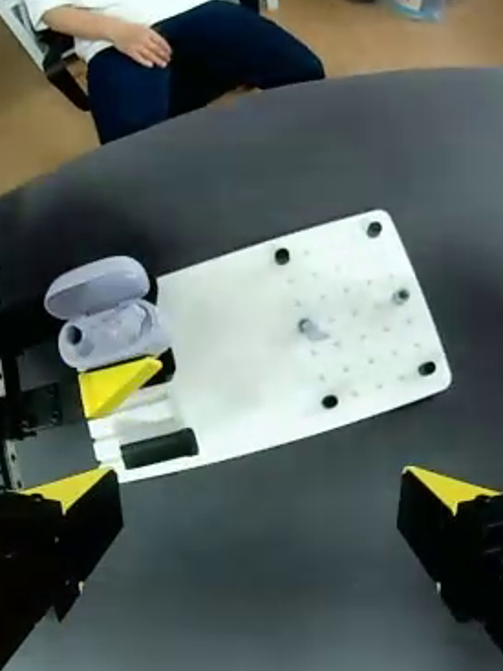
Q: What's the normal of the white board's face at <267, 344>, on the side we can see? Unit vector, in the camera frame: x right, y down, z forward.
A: [-0.14, -0.19, -0.97]
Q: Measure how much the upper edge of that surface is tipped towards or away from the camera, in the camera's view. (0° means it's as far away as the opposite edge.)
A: 10° away from the camera
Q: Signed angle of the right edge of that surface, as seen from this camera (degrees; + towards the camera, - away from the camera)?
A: 6
